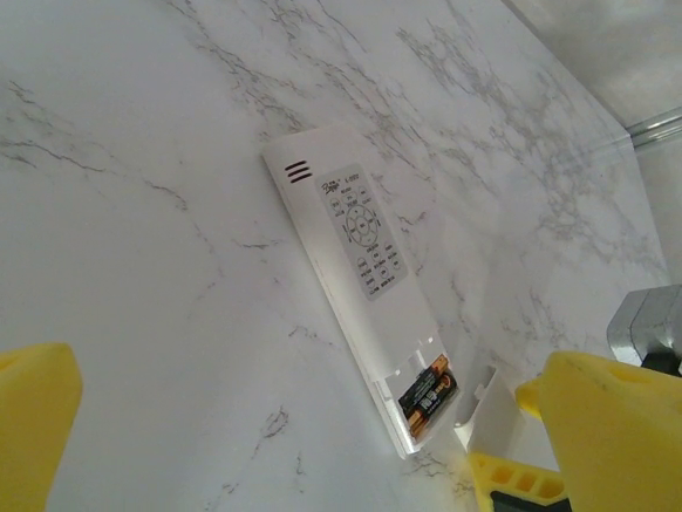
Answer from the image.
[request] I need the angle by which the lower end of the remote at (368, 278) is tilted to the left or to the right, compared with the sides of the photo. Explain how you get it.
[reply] Ends: lower (440, 443); upper (303, 128)
Result: To the right by 24°
